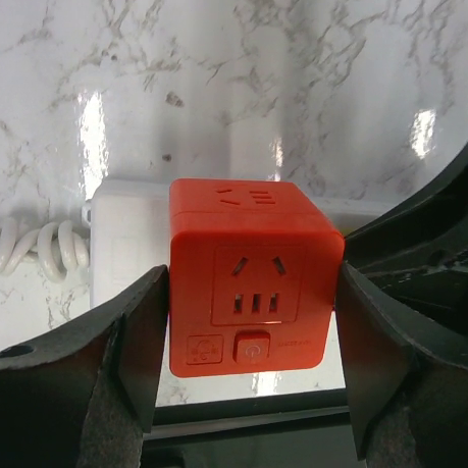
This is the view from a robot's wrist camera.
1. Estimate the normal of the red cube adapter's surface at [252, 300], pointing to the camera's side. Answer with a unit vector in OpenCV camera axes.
x=0.13, y=0.39, z=-0.91
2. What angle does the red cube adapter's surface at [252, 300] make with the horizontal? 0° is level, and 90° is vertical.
4 degrees
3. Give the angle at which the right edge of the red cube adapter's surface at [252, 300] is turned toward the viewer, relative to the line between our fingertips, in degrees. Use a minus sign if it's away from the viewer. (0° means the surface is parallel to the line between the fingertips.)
-11
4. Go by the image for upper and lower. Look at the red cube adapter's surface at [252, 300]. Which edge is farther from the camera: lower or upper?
The lower edge
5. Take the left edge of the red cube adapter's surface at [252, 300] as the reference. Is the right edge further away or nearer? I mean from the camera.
Further away
